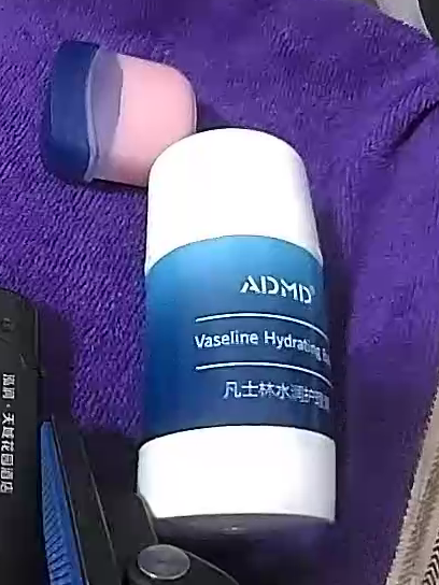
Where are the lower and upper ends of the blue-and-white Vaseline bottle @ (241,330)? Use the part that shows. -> (235,531) and (231,128)
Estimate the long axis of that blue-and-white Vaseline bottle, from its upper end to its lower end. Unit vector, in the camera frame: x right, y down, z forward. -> (0.01, 0.88, -0.47)
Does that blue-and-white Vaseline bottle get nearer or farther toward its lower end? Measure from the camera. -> nearer
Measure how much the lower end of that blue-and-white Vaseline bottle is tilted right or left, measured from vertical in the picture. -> 1 degree right
